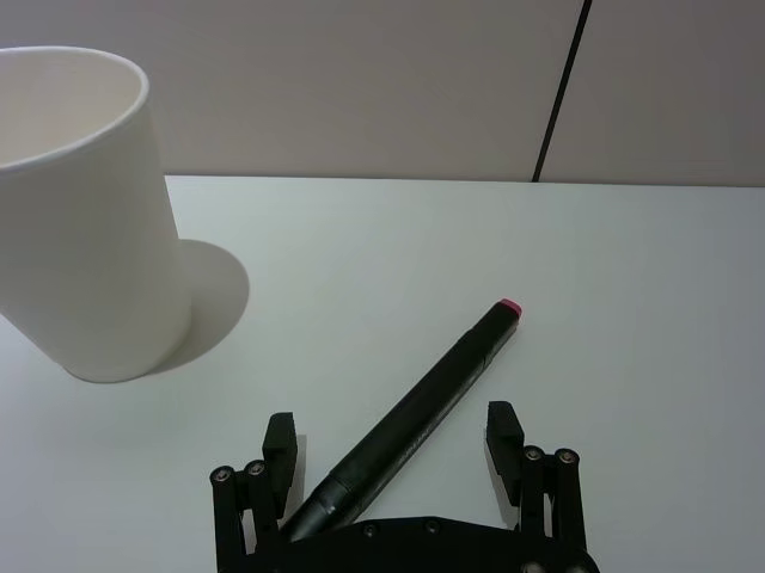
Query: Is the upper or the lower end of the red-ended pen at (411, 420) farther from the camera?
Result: upper
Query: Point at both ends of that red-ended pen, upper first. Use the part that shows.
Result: (515, 303) and (295, 548)
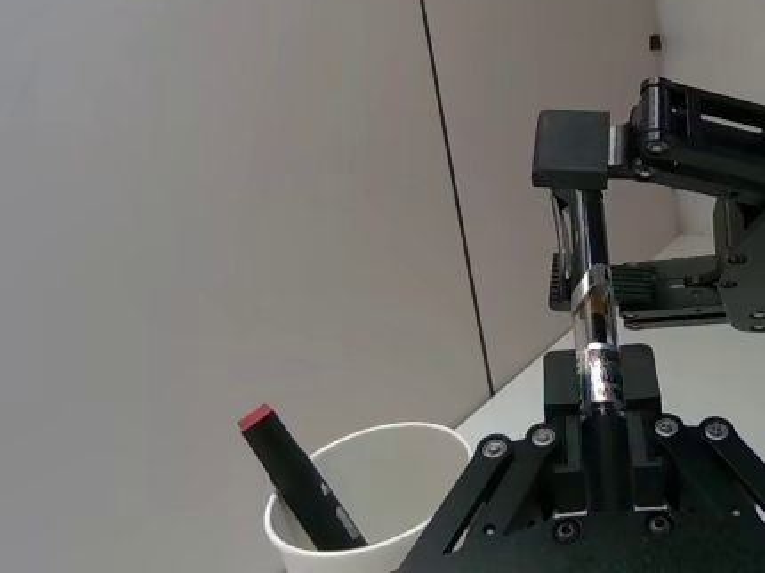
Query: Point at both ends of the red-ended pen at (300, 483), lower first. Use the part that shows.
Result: (349, 559) and (252, 410)
